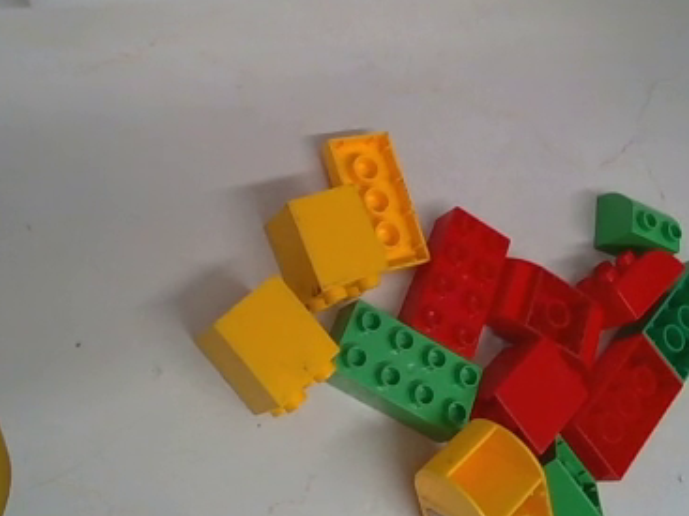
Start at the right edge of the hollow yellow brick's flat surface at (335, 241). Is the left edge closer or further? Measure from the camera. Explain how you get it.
Normal (right, down, forward): [0.38, -0.28, -0.88]
Result: closer
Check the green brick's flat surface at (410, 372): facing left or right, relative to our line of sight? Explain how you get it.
Normal (right, down, forward): [0.38, -0.24, -0.89]
Result: right
